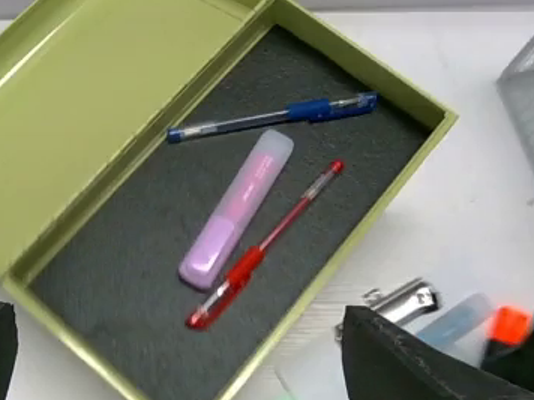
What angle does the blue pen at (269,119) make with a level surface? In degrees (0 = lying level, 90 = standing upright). 3°
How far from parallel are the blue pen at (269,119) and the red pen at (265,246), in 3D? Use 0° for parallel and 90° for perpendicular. 40°
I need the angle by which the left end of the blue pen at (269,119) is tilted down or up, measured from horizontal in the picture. Down by 9°
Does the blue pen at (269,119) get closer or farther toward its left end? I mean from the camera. Closer
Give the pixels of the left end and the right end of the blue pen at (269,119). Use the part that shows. (166,136) and (377,101)
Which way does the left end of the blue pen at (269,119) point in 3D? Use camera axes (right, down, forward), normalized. x=-0.98, y=0.16, z=-0.14
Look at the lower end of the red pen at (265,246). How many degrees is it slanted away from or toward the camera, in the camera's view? Toward the camera by 20°
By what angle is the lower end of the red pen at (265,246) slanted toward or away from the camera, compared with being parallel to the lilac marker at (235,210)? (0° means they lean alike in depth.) Away from the camera by 3°
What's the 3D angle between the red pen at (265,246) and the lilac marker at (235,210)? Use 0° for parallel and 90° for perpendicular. 11°
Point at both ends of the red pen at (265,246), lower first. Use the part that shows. (192,329) and (340,160)
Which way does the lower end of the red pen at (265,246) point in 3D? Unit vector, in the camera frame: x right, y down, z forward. x=-0.62, y=0.69, z=-0.38
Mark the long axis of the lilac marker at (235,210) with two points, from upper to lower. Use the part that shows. (281,133) and (190,284)
